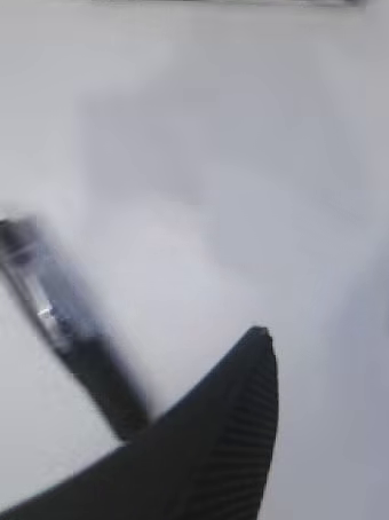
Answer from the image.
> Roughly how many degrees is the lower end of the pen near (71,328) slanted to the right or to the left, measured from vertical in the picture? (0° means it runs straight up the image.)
right by 31 degrees
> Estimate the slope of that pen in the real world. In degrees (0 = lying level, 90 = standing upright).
0 degrees
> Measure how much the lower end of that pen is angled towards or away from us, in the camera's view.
away by 8 degrees
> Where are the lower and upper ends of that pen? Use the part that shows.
(135,434) and (4,218)
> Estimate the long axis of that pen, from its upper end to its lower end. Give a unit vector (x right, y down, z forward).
(0.46, 0.88, 0.13)
